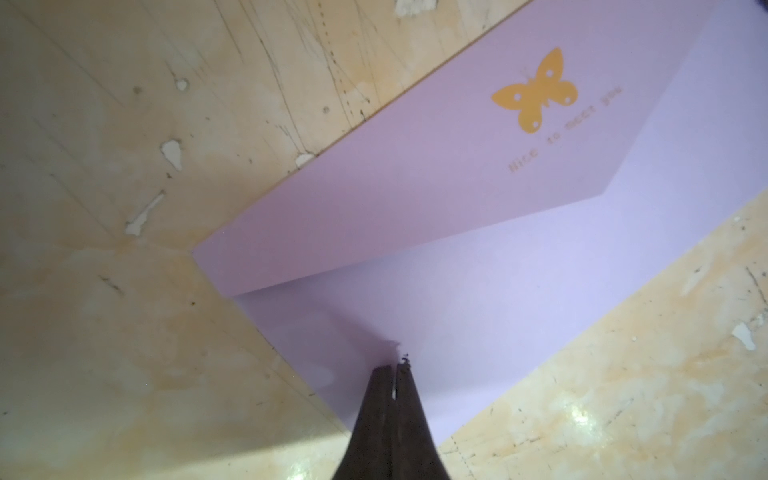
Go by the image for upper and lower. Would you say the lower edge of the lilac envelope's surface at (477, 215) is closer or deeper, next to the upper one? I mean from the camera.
Deeper
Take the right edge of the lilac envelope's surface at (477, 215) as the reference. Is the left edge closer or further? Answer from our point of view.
Closer
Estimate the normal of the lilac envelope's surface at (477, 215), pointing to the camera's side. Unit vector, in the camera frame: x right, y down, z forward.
x=0.15, y=0.25, z=-0.96
